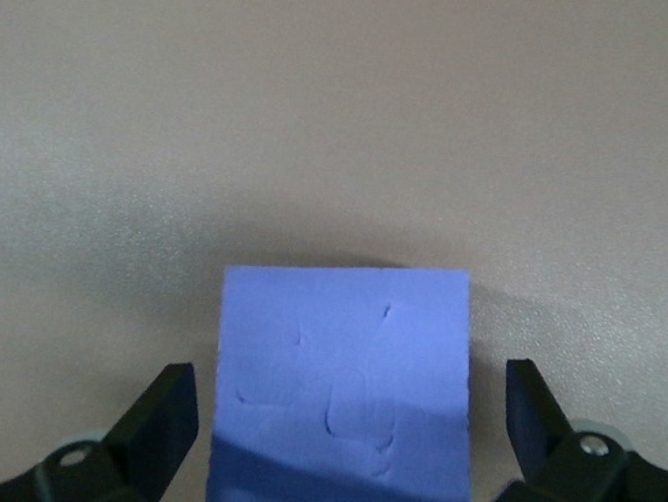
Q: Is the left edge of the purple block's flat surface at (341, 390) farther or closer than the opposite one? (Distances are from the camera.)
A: Farther.
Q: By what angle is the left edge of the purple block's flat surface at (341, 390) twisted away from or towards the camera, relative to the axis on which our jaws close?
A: Away from the camera by 3°.
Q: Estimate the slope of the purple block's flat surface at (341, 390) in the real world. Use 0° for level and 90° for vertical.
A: 2°.
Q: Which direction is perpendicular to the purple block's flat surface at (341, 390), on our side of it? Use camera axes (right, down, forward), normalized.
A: x=-0.15, y=-0.11, z=-0.98
